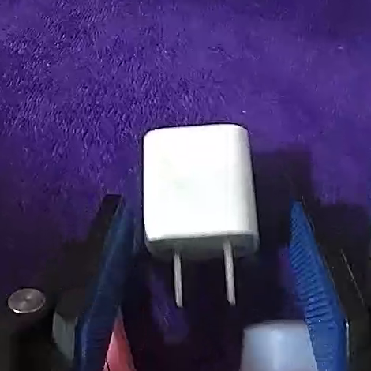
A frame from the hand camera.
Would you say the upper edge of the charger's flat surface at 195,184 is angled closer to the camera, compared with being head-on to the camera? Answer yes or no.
No
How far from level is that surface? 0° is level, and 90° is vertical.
4°
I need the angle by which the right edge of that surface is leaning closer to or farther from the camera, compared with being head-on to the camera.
9° closer
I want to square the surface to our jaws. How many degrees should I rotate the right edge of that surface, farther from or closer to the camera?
Turn it 7° farther from the camera
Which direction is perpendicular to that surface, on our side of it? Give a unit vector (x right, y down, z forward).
x=-0.17, y=-0.38, z=-0.91
